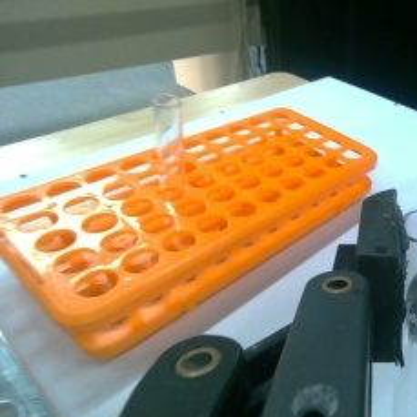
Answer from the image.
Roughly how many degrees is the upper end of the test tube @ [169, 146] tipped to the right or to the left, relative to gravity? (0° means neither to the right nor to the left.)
To the right by 6 degrees

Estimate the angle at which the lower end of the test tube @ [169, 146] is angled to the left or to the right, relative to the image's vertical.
To the right by 3 degrees

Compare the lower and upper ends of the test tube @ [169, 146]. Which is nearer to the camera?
The upper end

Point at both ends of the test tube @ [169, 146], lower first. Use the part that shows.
[171, 195] and [166, 94]

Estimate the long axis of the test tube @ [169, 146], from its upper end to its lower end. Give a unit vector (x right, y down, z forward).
x=-0.03, y=0.62, z=0.78

